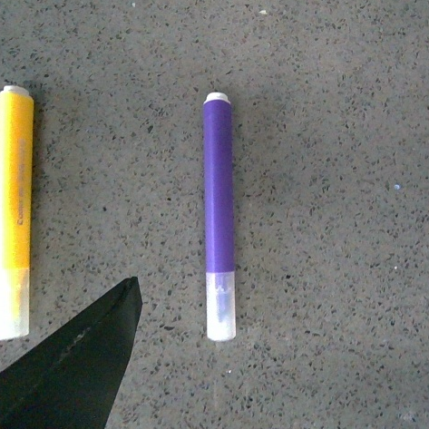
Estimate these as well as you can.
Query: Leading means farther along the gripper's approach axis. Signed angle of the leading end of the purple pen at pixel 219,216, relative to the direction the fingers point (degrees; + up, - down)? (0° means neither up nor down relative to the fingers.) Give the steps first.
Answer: Ends: upper 216,92; lower 223,340
Axis, lower to upper (right, down, forward): [-0.03, -0.99, 0.10]
Fingers: [0.08, -0.50, 0.86]
Result: 55
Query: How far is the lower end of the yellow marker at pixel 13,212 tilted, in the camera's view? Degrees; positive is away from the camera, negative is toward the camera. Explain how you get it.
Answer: Ends: lower 12,338; upper 15,86
Axis, upper to lower (right, down, forward): [0.02, 1.00, -0.07]
Result: -5
